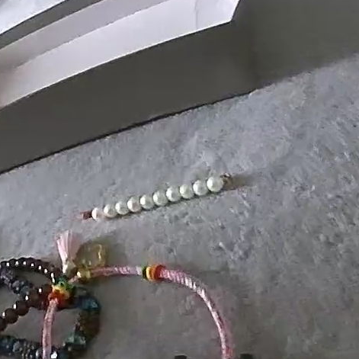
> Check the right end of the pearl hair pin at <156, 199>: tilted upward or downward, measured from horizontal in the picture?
up
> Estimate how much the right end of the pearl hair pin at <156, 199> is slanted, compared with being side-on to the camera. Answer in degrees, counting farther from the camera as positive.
-25
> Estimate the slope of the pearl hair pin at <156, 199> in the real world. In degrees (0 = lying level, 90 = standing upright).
1 deg
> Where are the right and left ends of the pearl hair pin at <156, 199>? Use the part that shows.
<232, 180> and <81, 219>
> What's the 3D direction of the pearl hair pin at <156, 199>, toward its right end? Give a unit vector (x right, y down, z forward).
[0.91, -0.23, -0.35]
